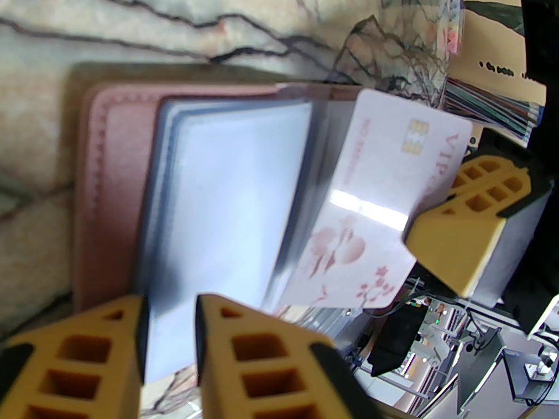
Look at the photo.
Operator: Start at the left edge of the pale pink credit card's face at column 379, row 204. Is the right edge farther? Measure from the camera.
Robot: Yes
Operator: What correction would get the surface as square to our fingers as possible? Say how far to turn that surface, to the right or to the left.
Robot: Turn it to the right by 10°
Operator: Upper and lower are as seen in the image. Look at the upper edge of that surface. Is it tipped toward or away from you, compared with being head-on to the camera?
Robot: Toward me
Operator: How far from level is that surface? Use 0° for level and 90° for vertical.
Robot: 47°
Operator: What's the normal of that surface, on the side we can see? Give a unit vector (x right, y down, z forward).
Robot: (0.14, 0.51, -0.85)
